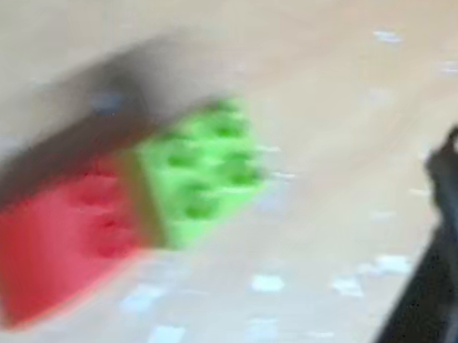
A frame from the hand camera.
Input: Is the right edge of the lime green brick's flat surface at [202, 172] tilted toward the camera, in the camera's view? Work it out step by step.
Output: Normal (right, down, forward): [0.47, 0.03, -0.88]
Result: no
